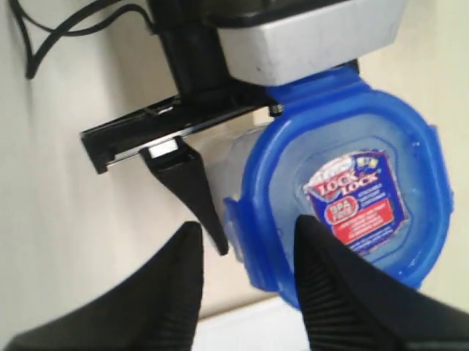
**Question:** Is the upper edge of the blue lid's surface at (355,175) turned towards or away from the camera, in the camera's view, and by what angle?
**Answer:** 5° towards the camera

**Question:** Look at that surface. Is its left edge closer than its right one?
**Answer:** Yep

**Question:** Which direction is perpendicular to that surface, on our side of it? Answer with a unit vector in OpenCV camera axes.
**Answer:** (0.36, 0.07, -0.93)

